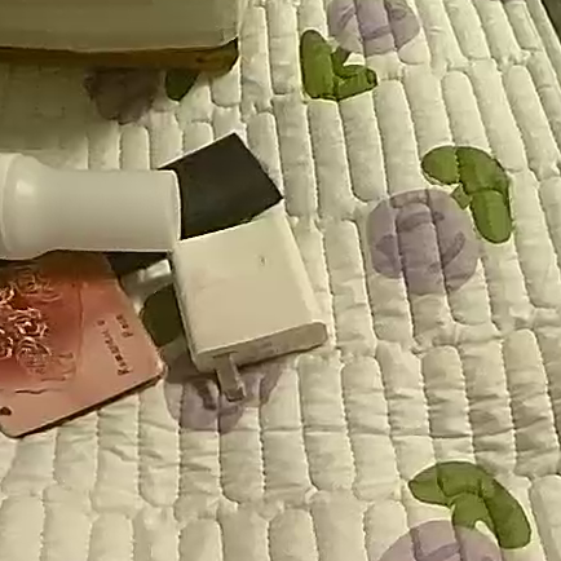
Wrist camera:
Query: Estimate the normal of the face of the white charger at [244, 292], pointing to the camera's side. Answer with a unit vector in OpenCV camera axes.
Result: x=-0.08, y=-0.42, z=-0.90
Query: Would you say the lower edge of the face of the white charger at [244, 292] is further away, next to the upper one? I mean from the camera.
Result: No
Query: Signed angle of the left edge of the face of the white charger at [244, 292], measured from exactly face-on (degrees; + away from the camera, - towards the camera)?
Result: 7
